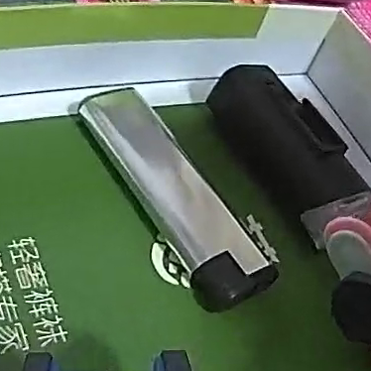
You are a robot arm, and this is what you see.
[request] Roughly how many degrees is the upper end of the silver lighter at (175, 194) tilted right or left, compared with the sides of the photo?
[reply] Left by 34 degrees
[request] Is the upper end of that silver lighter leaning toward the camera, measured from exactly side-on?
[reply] Nope
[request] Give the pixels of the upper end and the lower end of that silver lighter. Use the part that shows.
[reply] (101, 87) and (247, 303)
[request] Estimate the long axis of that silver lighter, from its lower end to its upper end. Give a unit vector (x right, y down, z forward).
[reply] [-0.52, -0.74, 0.43]
